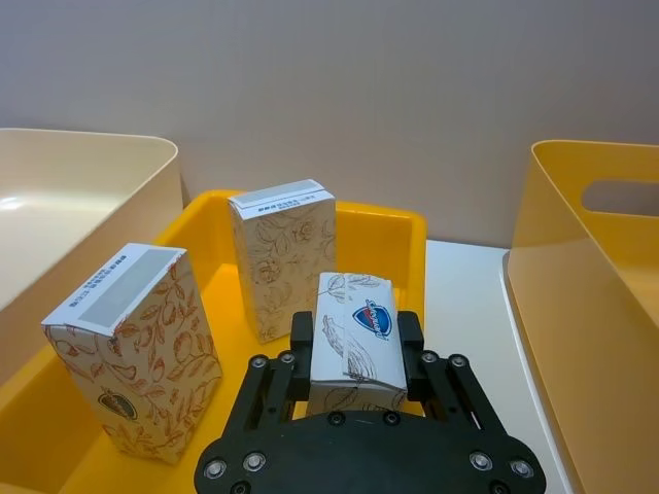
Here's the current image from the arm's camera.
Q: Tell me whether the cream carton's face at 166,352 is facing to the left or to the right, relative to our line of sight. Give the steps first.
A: Normal (right, down, forward): (0.97, 0.08, -0.21)
Result: right
